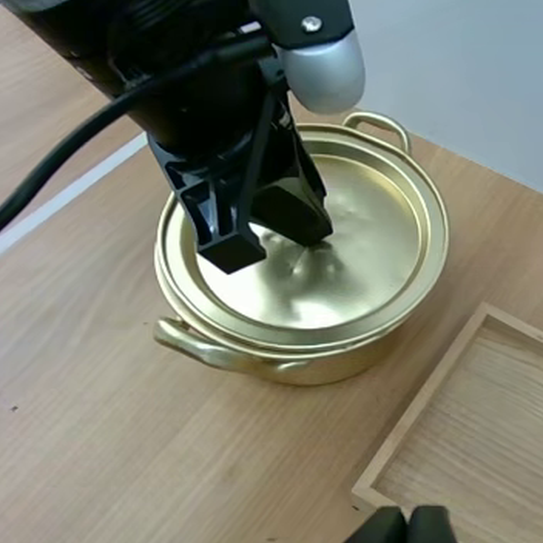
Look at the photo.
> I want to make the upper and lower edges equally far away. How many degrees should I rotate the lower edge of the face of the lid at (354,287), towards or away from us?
Turn it 37 degrees away from us
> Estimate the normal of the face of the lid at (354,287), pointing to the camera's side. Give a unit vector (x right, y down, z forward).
x=-0.14, y=-0.62, z=-0.77
